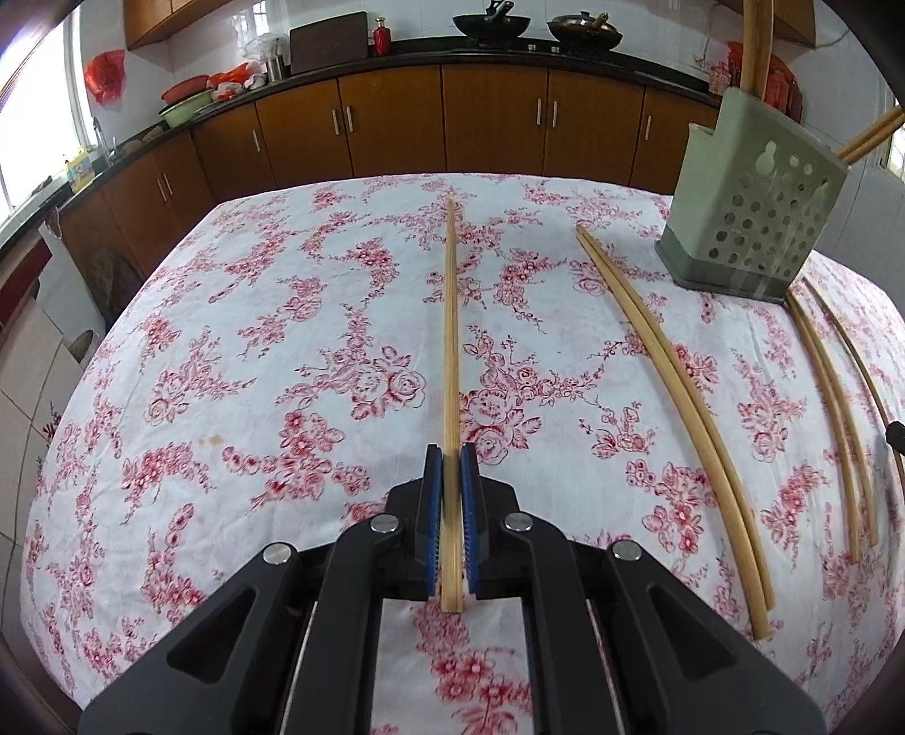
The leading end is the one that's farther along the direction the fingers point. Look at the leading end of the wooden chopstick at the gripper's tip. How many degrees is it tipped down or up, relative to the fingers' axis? Up by 37°
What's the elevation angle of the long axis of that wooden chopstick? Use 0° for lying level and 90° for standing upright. 0°
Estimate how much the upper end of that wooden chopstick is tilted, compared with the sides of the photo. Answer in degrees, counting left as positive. 0
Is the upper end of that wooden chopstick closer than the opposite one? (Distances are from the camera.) No
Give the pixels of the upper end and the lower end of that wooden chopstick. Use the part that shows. 450,198 and 452,612
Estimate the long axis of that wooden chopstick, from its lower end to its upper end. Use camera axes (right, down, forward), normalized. [0.00, -0.79, 0.61]
